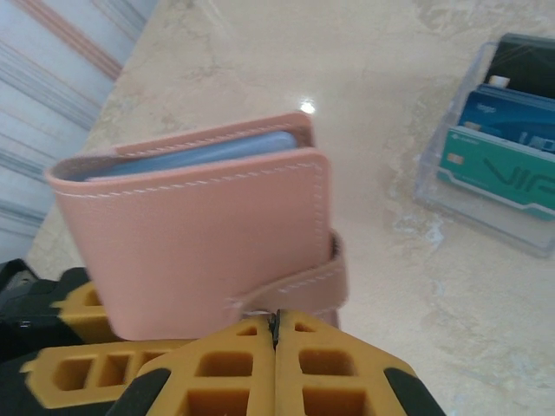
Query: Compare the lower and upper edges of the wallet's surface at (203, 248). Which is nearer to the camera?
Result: Upper
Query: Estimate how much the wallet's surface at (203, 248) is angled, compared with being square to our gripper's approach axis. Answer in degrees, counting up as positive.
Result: -5
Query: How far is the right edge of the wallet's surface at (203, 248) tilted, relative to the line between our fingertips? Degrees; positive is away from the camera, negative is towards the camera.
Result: 5
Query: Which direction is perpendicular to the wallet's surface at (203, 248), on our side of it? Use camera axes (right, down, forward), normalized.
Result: x=0.09, y=0.53, z=-0.85
